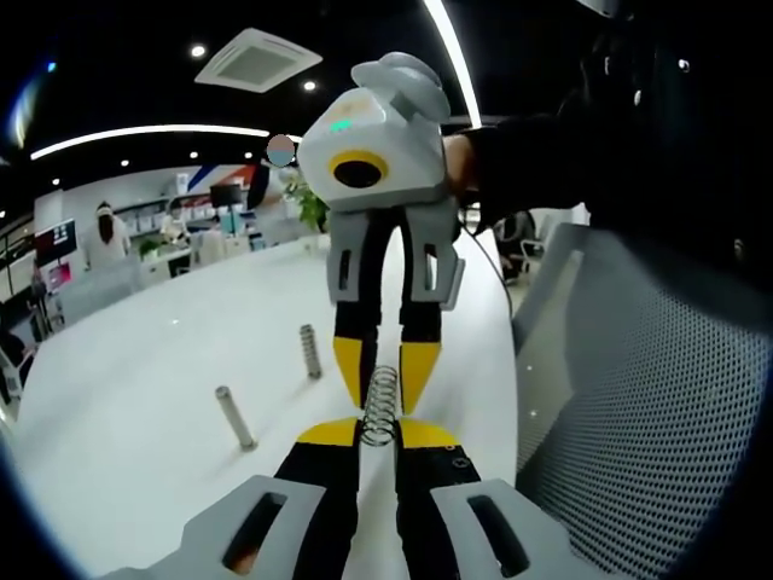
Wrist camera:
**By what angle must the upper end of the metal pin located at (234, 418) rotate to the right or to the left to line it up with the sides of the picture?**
turn it 27 deg right

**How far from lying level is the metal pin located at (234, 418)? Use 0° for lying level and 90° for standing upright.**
88 deg

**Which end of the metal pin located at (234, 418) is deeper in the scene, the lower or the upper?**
lower

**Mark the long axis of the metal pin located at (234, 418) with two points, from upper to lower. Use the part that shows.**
(220, 386) and (251, 449)

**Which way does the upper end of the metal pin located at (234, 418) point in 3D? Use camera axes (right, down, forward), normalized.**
[-0.02, -0.95, -0.31]

